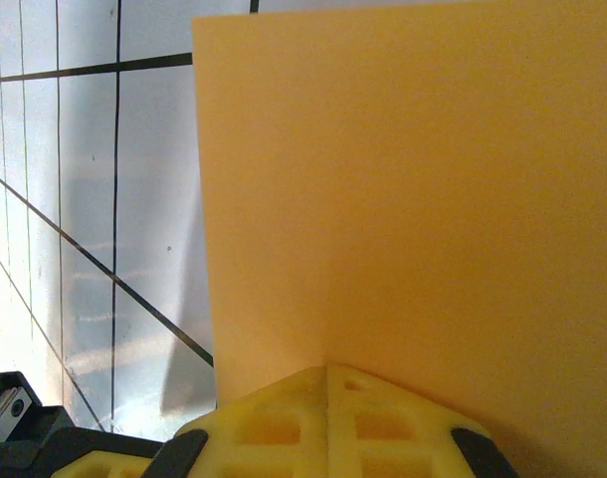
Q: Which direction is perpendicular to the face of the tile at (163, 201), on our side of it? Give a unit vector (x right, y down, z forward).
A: [-0.72, 0.07, -0.69]
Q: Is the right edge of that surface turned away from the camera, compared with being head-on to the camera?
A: nope
